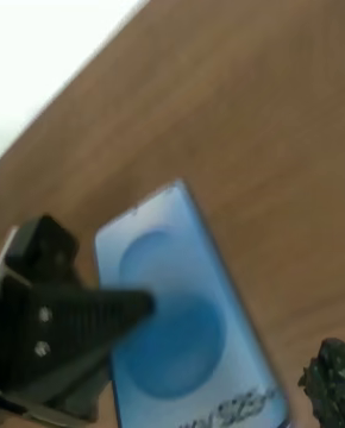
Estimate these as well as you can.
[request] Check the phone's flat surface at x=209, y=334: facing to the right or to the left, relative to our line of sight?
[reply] Left.
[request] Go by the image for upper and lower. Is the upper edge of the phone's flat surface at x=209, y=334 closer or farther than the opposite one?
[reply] Farther.
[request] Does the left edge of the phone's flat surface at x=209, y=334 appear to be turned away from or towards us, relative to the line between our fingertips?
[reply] Away.
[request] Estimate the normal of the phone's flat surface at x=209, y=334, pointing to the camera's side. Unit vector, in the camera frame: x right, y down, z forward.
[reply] x=-0.51, y=-0.56, z=-0.65
